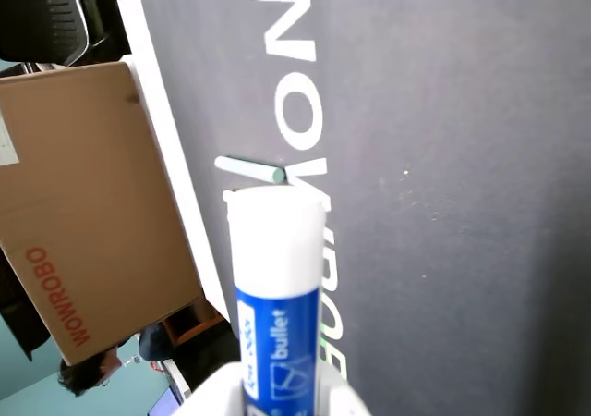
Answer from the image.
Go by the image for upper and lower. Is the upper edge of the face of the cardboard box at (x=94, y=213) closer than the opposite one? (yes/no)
Yes
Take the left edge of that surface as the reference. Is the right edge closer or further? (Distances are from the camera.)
Further
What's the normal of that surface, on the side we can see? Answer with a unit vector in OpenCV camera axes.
(0.65, 0.21, -0.73)
